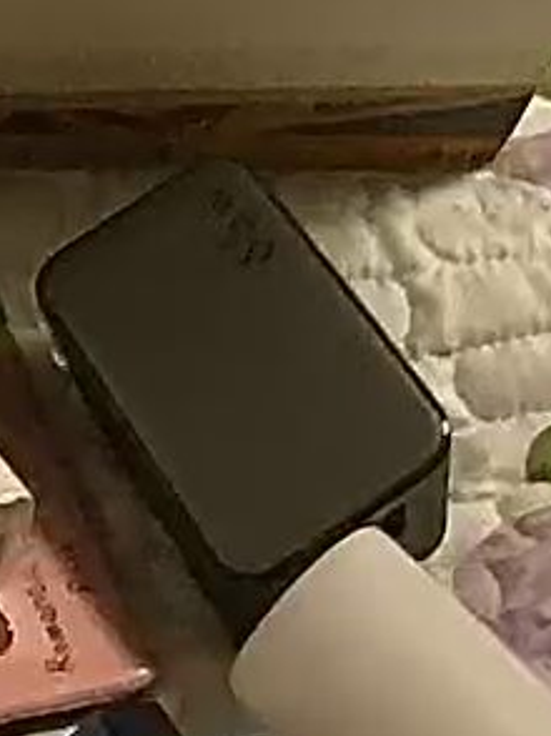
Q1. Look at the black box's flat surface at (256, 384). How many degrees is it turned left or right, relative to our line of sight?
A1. Left by 4°

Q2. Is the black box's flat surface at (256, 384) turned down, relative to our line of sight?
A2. No

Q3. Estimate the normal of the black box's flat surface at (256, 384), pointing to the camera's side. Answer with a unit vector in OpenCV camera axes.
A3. (-0.06, -0.45, -0.89)

